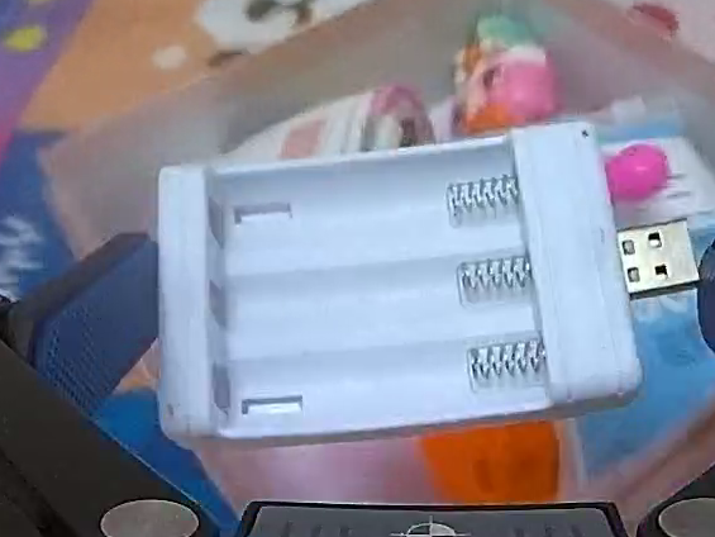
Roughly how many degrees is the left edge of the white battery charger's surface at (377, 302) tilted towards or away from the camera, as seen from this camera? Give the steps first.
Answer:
Normal (right, down, forward): (-0.15, -0.25, -0.96)
Result: 8° away
